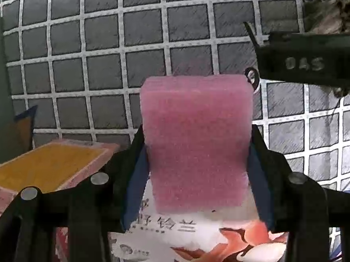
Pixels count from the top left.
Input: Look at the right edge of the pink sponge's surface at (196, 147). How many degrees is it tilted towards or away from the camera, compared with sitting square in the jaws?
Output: Away by 2°
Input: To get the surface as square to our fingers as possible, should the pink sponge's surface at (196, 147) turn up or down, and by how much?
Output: Turn it down by 4°
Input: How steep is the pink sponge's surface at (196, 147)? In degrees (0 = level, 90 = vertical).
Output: 11°
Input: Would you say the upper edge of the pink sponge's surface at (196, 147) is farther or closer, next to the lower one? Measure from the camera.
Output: Closer
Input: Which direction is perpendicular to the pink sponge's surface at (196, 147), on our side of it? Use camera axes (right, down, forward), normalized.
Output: (-0.05, 0.43, -0.90)
